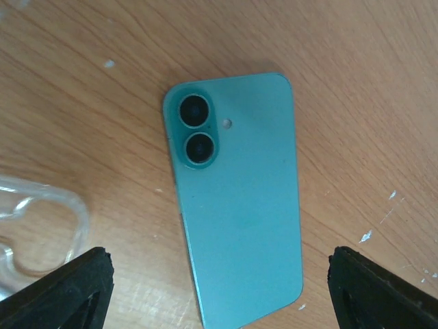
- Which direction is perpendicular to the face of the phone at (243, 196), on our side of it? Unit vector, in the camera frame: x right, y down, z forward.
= [0.40, 0.20, -0.89]
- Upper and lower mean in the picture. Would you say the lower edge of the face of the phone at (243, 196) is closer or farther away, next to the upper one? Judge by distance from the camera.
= Farther away.
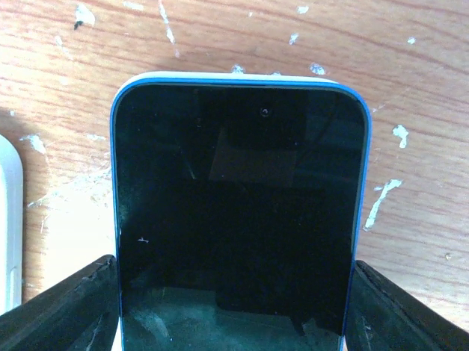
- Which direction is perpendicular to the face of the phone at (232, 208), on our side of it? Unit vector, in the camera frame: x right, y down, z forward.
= [-0.05, 0.21, -0.98]
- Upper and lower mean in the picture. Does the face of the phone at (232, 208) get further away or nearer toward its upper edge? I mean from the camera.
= Nearer.
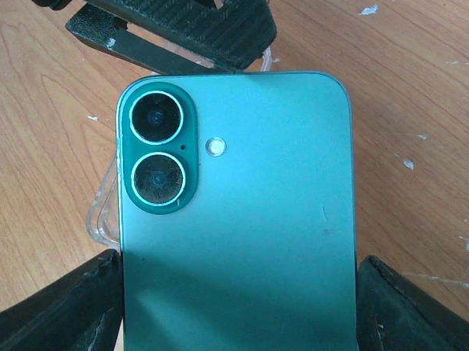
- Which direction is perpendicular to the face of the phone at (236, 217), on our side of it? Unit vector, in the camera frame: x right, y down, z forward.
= [0.01, -0.05, -1.00]
